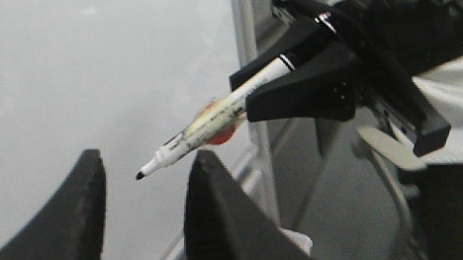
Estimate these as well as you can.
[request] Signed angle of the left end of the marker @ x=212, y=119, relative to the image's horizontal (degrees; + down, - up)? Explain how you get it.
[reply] Ends: left x=137, y=180; right x=288, y=58
Result: 39
